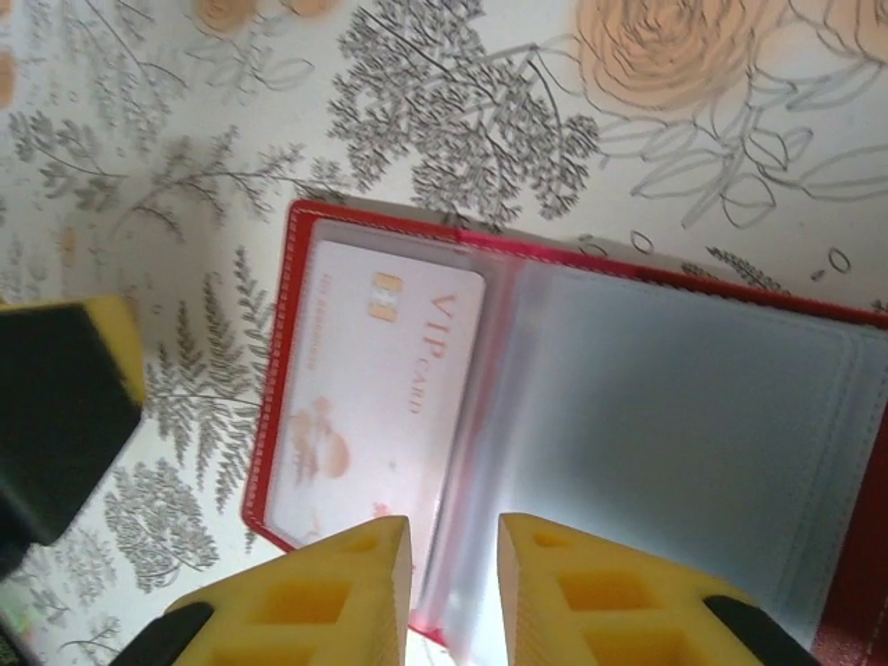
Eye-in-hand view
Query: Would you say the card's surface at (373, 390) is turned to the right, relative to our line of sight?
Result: no
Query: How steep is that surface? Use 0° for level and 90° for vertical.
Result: 1°
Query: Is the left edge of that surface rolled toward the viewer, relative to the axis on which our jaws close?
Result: no
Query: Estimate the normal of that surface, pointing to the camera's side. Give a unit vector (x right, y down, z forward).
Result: [-0.52, 0.03, -0.85]
